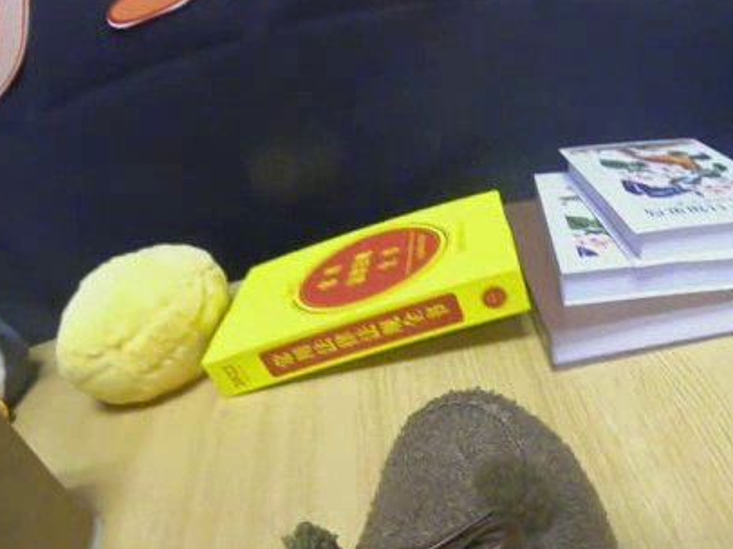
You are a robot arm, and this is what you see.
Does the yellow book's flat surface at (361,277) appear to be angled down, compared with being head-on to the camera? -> No
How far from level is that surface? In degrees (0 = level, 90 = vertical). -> 8 deg
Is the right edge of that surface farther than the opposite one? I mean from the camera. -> No
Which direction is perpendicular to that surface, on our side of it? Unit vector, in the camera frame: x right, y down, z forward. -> (-0.37, -0.82, -0.43)
